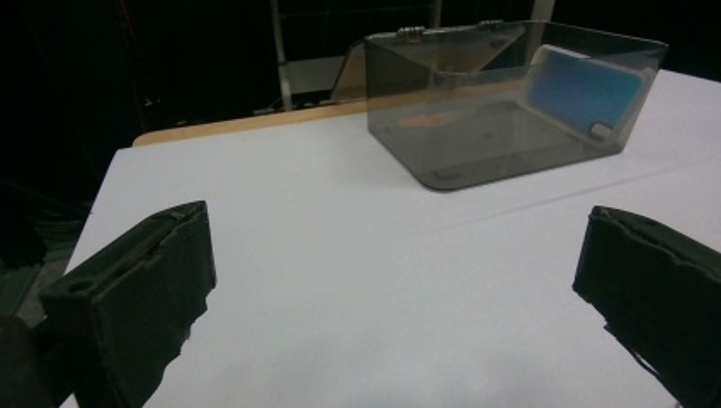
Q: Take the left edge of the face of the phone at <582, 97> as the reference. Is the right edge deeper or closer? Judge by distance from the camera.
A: Deeper
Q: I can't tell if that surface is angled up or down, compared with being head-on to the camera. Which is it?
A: Down
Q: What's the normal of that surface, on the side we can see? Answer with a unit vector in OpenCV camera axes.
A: [0.34, 0.53, -0.78]
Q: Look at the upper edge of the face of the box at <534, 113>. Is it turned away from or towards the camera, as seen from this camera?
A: Towards
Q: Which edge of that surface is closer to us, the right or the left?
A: Left
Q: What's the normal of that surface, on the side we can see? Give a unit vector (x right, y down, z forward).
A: [0.33, 0.53, -0.78]
